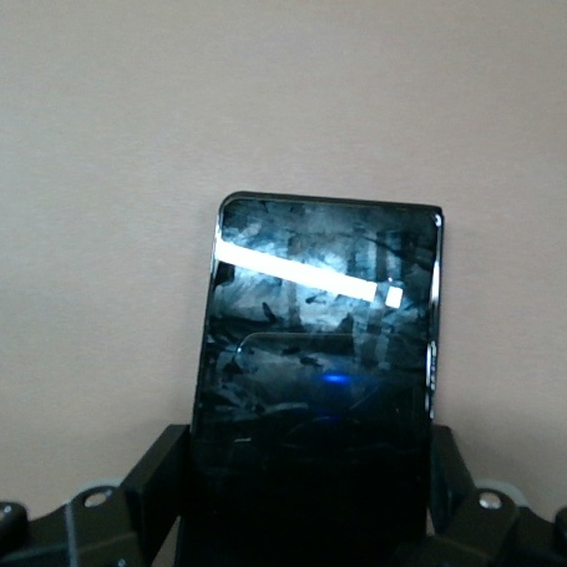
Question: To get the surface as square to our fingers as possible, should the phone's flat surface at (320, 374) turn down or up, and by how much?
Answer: Turn it 15 degrees down.

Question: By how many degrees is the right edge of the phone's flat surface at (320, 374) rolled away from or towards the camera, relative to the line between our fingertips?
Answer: 1 degree towards the camera.

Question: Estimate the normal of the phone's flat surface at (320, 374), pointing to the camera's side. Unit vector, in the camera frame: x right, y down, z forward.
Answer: x=-0.14, y=-0.12, z=-0.98

